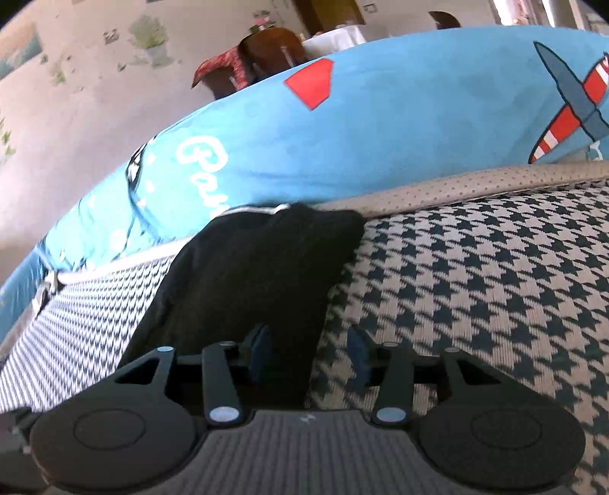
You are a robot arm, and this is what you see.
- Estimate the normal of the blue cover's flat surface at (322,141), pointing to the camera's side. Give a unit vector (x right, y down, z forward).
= [-0.34, 0.36, -0.87]
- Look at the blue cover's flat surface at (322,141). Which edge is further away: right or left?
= left
